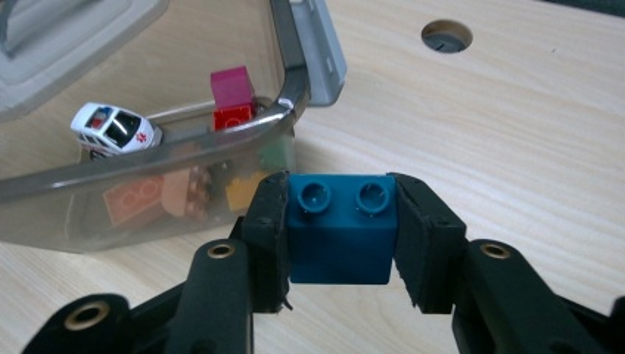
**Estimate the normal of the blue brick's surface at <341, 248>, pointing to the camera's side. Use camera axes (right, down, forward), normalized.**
[-0.04, 0.44, -0.90]

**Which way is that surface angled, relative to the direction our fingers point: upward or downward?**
Downward

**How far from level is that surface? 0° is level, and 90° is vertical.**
52 degrees

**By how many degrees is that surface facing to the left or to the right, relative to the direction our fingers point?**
To the left by 2 degrees

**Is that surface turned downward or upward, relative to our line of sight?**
Downward

